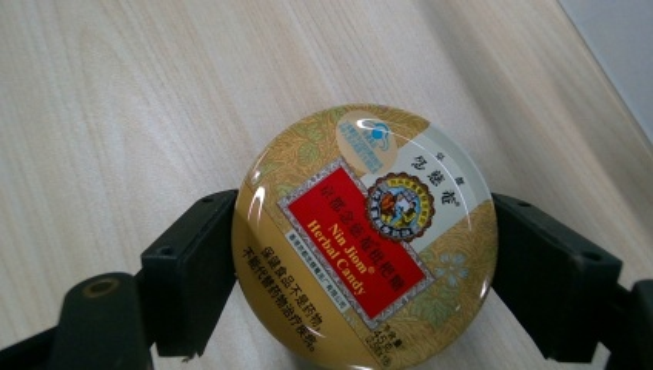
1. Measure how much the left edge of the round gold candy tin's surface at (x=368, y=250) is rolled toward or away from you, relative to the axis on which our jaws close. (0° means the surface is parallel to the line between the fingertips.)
Away by 1 degree
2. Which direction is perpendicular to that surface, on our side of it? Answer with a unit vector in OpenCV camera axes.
x=-0.01, y=-0.12, z=-0.99
